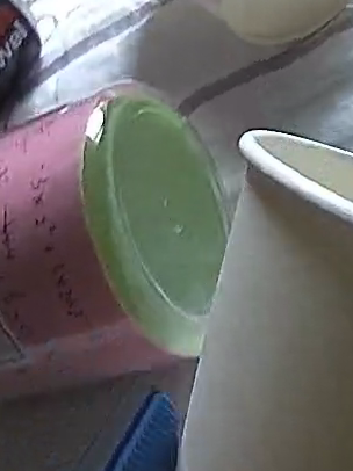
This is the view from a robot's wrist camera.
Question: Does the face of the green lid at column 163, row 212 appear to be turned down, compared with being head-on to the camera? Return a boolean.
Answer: False

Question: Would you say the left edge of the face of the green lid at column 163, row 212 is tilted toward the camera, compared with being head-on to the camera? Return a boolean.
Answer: True

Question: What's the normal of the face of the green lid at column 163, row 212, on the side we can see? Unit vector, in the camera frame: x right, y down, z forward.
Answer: [0.85, -0.25, -0.47]

